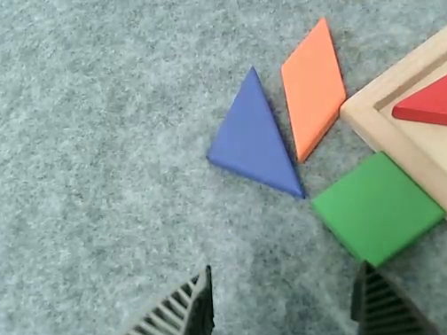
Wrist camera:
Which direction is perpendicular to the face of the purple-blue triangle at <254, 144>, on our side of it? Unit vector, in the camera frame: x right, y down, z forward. [-0.31, -0.40, -0.86]
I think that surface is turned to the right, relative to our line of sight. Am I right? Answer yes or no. no
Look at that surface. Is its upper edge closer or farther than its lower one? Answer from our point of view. farther
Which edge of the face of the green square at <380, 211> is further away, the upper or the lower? upper
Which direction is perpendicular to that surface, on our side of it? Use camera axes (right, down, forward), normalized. [-0.24, -0.45, -0.86]
